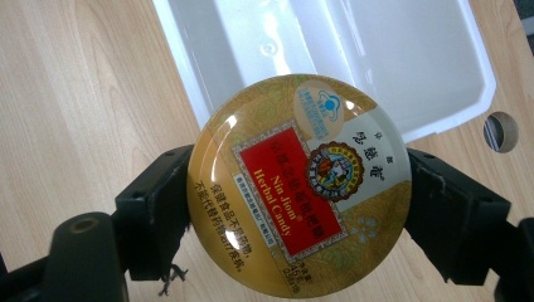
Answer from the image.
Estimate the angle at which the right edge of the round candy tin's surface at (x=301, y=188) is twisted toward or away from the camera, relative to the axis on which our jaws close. away by 1 degree
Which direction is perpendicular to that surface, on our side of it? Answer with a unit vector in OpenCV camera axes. x=0.03, y=0.05, z=-1.00
